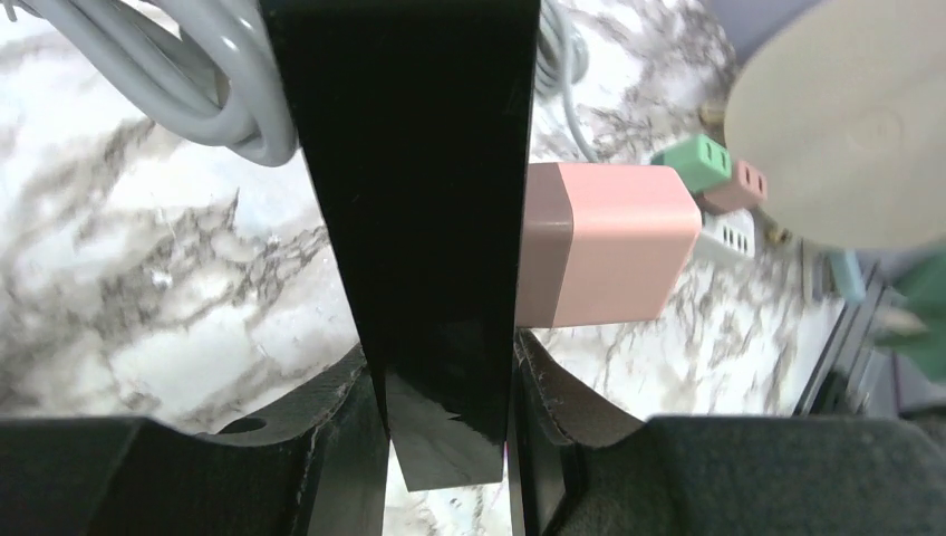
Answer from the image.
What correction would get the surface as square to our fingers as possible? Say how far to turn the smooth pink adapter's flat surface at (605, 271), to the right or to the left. Turn it 6° to the left.
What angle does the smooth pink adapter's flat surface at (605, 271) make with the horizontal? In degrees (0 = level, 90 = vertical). 58°.
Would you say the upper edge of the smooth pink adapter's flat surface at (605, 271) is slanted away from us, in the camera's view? No.
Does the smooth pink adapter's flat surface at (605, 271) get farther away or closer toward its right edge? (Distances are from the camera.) Farther away.
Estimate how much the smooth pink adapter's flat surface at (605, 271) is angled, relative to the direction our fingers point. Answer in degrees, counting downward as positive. -7
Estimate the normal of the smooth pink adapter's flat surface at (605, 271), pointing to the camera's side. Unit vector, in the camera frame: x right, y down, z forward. x=0.11, y=0.67, z=-0.74
